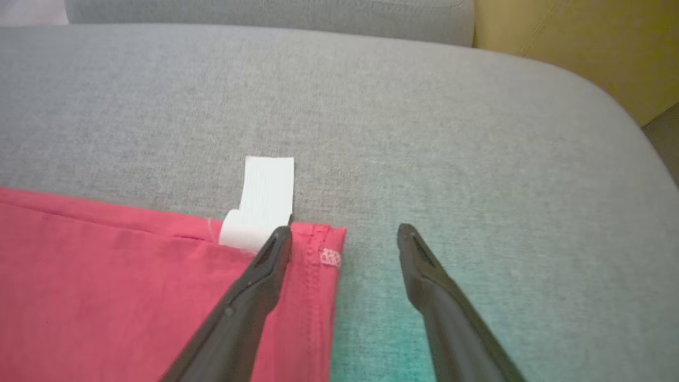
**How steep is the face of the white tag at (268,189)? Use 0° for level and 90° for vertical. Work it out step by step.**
Normal (right, down, forward): x=0.10, y=-0.52, z=-0.85
Up: x=0.11, y=-0.52, z=-0.85
Result: 1 deg

